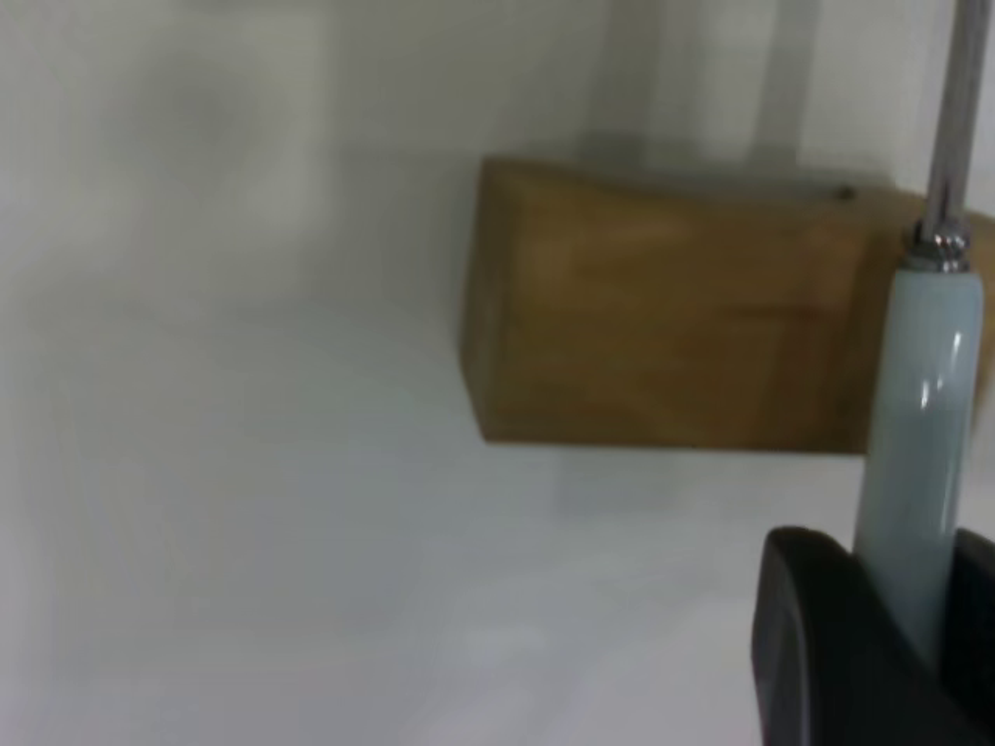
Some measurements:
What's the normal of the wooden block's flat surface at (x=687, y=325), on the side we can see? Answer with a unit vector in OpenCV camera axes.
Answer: x=0.11, y=0.27, z=-0.96
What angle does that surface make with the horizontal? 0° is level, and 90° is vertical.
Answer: 5°
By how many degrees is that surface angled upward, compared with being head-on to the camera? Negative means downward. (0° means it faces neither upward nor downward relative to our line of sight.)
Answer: -13
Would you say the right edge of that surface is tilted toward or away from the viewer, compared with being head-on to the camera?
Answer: away
